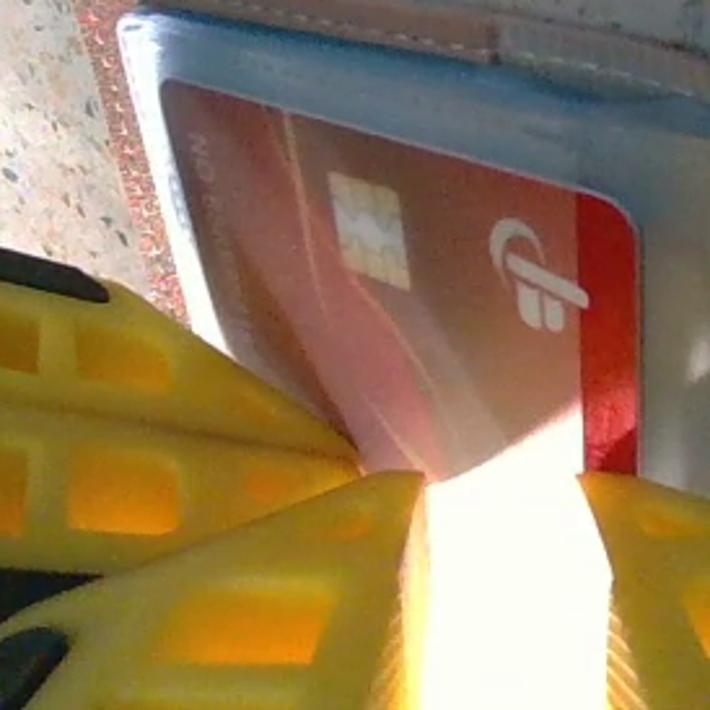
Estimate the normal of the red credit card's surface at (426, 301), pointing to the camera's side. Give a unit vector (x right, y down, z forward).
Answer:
x=-0.67, y=0.53, z=-0.52
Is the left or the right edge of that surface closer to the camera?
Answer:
right
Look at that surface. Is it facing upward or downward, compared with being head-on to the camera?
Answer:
down
